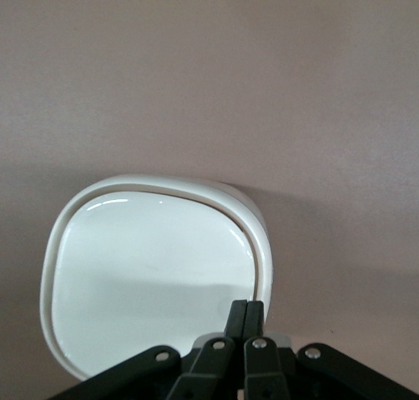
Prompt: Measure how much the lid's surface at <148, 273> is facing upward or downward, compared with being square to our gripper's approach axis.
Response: 2 degrees down

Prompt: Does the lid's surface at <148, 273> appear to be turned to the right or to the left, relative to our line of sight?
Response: left

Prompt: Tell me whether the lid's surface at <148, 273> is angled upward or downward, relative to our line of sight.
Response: down

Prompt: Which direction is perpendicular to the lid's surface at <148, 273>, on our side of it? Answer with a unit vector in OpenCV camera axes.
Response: (-0.18, 0.17, -0.97)

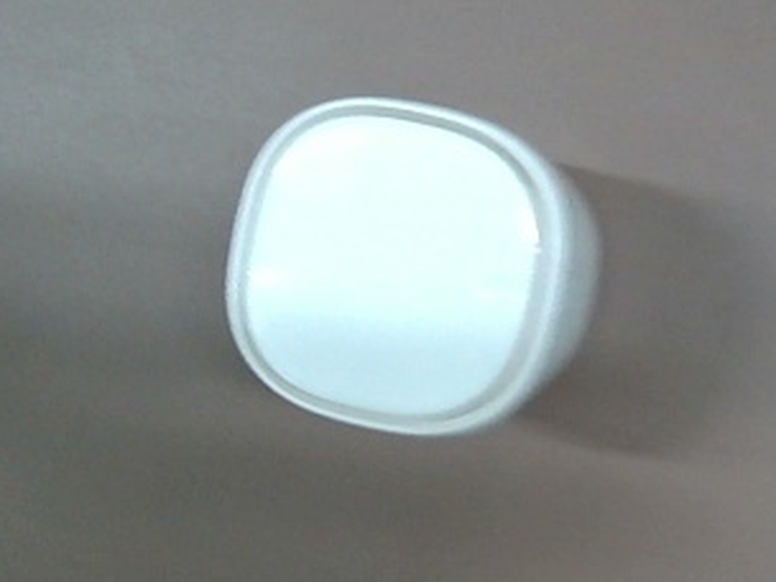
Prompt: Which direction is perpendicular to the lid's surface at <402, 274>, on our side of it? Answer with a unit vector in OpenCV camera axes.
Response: (-0.36, 0.04, -0.93)

